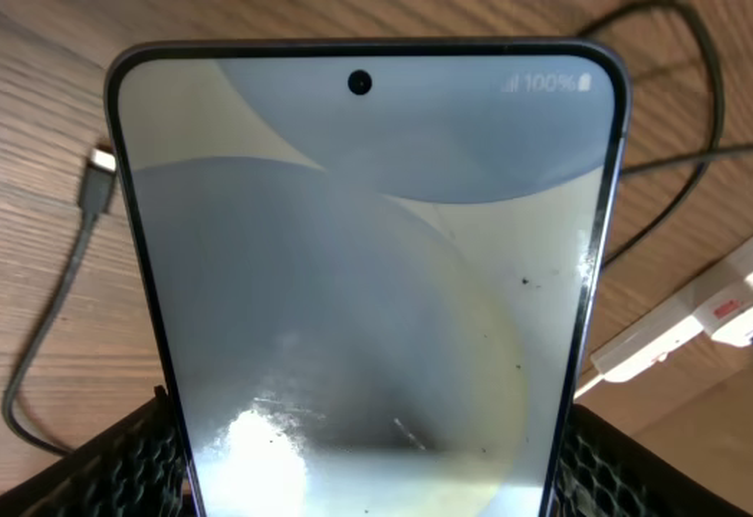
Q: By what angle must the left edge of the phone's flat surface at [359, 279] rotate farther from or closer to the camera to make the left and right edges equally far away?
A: Turn it 4 degrees closer to the camera
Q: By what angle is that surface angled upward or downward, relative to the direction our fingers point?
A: 4 degrees upward
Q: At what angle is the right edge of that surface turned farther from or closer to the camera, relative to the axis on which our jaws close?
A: 2 degrees closer to the camera
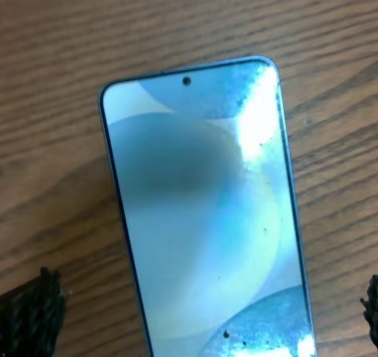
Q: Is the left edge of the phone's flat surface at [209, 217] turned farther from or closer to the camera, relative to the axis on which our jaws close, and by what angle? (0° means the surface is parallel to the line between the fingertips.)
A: 2 degrees closer to the camera
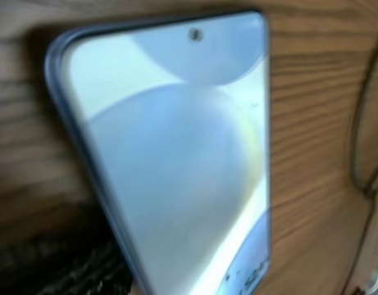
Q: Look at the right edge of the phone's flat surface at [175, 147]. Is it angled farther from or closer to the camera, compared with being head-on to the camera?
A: Farther from the camera
